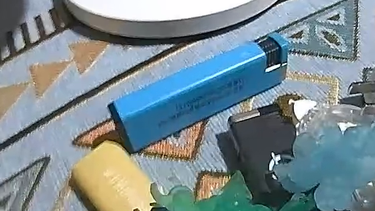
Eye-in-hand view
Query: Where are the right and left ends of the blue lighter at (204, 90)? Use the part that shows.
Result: (291, 51) and (118, 131)
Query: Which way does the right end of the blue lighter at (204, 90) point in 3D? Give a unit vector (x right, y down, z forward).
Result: x=0.89, y=-0.42, z=0.20
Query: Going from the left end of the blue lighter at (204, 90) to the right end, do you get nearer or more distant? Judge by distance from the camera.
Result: more distant
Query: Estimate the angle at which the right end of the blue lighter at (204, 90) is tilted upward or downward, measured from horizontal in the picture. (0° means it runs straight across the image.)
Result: up by 25 deg
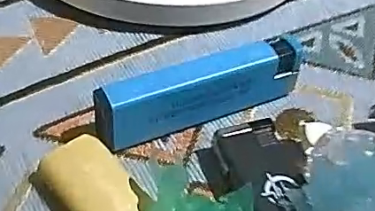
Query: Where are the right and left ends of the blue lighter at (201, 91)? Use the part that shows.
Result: (307, 57) and (96, 126)
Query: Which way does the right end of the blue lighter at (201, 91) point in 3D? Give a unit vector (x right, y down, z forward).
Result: x=0.89, y=-0.30, z=0.35
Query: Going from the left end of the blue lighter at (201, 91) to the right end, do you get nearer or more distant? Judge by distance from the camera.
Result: more distant
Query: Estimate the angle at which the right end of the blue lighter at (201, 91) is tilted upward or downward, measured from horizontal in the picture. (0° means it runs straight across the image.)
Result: up by 18 deg
